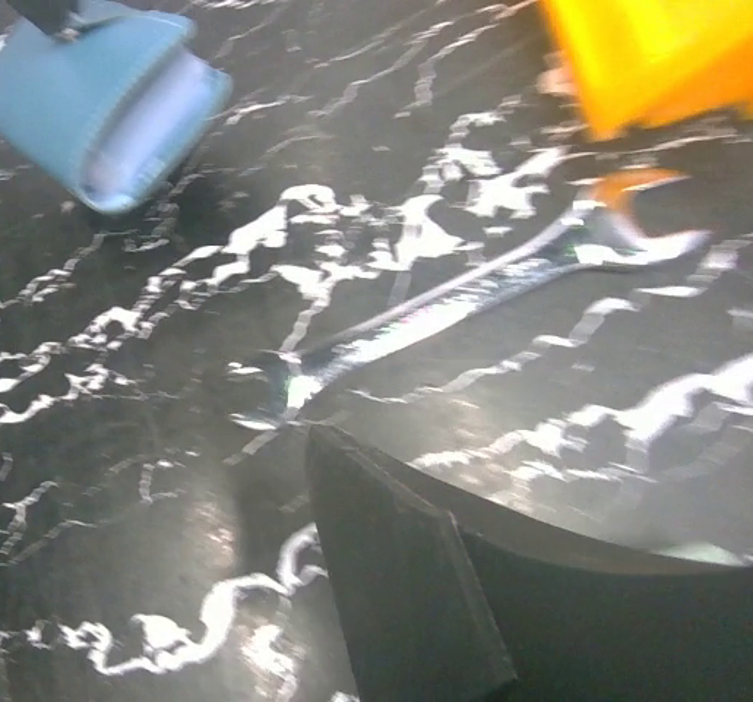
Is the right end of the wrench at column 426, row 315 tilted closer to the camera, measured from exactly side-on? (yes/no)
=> no
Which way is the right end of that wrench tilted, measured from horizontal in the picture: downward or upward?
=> upward
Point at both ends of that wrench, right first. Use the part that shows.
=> column 691, row 188 and column 227, row 411
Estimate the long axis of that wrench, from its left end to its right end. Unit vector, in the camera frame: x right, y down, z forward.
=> [0.89, -0.45, 0.08]
